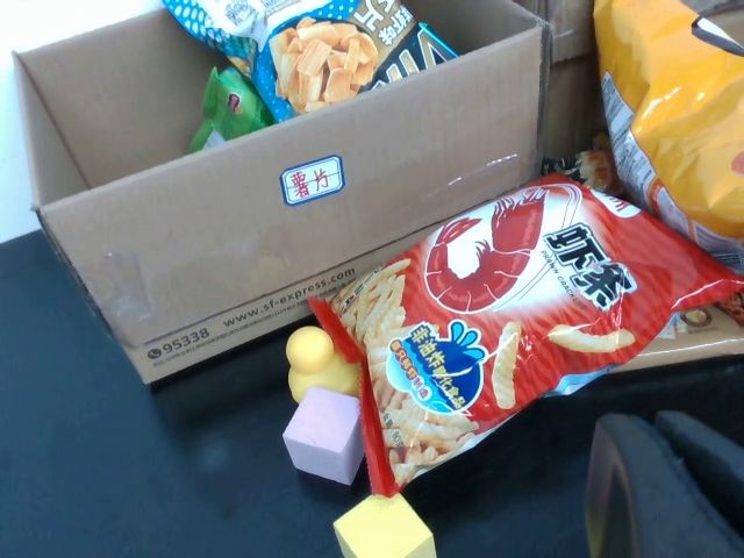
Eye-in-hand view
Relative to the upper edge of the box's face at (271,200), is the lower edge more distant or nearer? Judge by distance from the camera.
More distant
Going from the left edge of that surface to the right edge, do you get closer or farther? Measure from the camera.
Farther
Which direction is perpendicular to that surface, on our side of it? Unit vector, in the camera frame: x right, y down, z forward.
x=0.42, y=0.60, z=-0.68
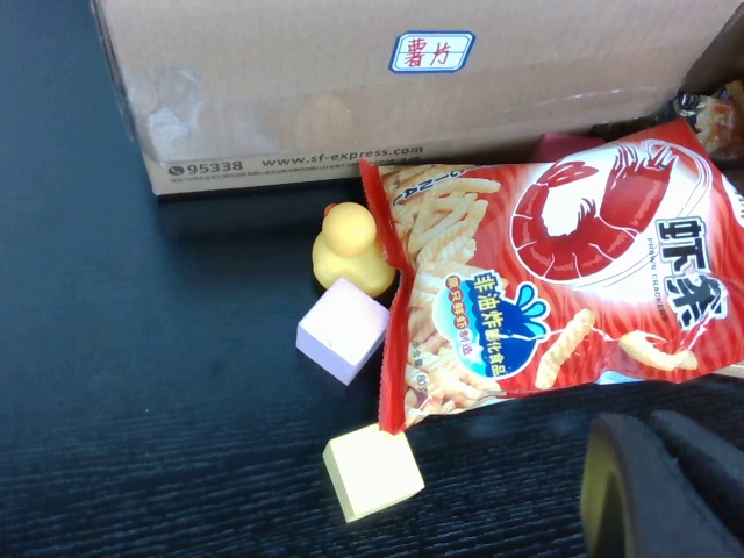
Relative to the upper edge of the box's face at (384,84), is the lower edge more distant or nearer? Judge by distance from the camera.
More distant
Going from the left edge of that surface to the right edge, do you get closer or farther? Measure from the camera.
Farther
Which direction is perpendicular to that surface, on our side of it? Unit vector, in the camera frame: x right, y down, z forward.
x=0.18, y=0.91, z=-0.38
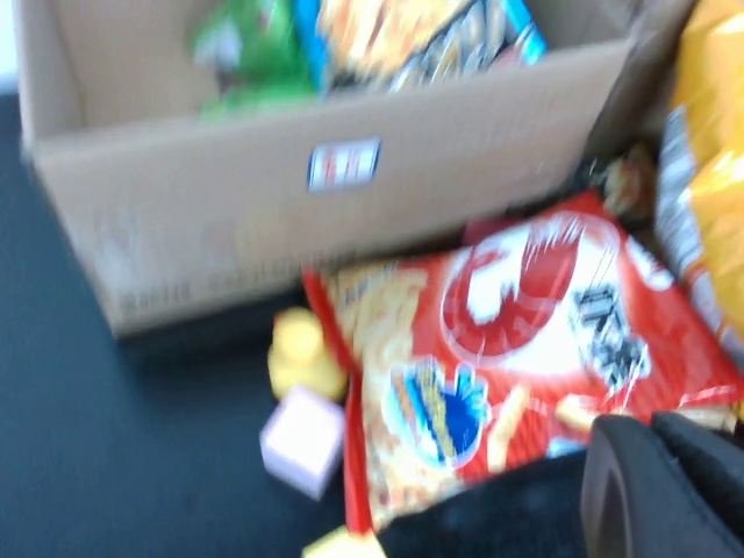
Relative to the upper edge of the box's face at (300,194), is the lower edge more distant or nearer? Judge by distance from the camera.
More distant
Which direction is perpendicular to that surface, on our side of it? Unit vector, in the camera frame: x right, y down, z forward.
x=0.32, y=0.81, z=-0.49
